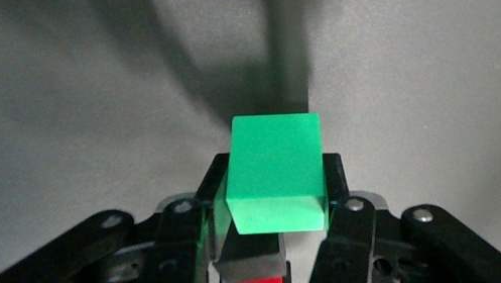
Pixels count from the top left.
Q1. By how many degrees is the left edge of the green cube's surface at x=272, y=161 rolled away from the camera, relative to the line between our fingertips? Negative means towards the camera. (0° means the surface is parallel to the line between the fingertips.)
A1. 2

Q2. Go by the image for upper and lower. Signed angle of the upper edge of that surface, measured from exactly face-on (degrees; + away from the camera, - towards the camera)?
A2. 28

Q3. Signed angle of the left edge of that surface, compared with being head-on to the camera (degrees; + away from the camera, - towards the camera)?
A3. 7

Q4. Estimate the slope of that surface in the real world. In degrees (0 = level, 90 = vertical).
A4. 87 degrees

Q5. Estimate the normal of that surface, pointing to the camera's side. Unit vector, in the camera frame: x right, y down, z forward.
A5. [-0.15, -0.52, -0.84]

